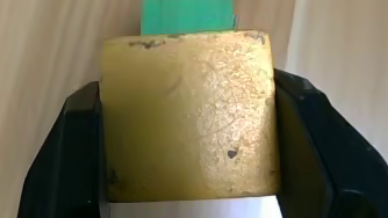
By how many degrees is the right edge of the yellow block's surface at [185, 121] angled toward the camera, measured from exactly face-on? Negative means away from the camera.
-2
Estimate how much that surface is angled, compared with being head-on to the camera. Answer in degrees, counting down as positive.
4
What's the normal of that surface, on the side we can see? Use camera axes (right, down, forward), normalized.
x=0.06, y=0.04, z=-1.00
